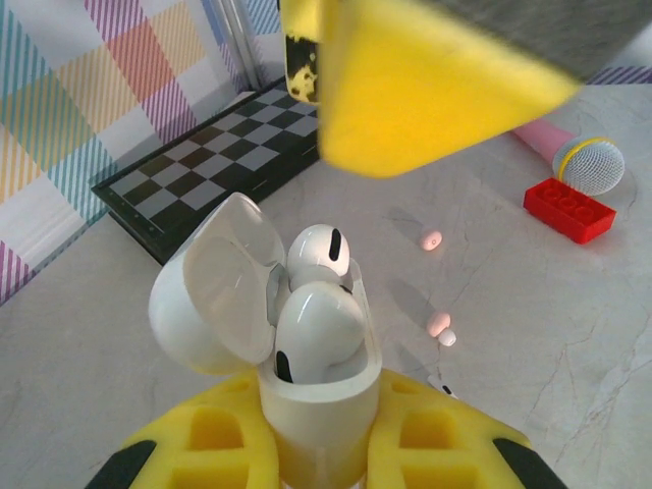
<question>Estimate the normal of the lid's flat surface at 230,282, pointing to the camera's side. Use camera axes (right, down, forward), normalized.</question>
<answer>x=0.80, y=-0.56, z=-0.20</answer>
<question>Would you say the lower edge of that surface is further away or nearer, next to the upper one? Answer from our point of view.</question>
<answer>nearer</answer>
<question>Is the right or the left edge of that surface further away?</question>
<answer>right</answer>
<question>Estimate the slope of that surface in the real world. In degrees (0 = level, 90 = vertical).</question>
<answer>69 degrees</answer>
